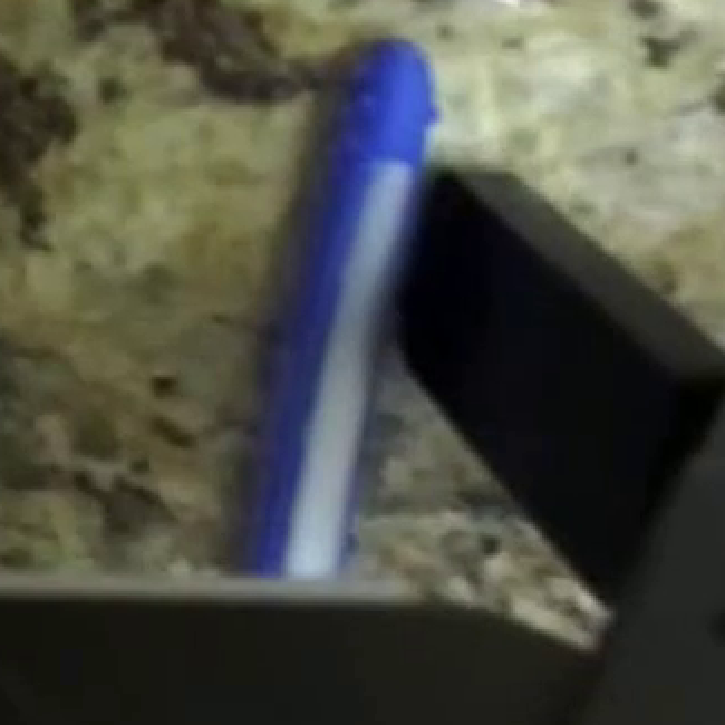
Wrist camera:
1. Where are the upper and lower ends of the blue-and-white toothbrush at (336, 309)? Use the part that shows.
(392, 40) and (279, 584)
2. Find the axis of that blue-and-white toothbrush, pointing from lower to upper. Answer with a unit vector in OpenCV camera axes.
x=0.21, y=-0.89, z=-0.39
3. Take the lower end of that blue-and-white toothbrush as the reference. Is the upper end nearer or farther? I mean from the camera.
nearer
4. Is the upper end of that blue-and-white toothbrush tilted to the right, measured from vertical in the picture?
yes
